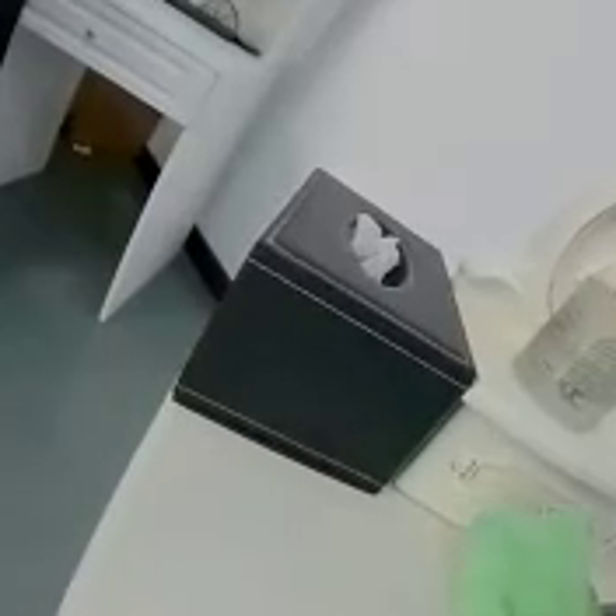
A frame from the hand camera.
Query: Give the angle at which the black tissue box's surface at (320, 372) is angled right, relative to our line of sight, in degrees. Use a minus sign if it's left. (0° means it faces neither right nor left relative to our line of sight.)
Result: -5
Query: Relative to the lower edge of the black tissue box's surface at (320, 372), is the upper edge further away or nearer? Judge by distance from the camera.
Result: nearer
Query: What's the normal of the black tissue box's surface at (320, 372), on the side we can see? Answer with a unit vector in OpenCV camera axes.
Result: [-0.10, 0.38, -0.92]
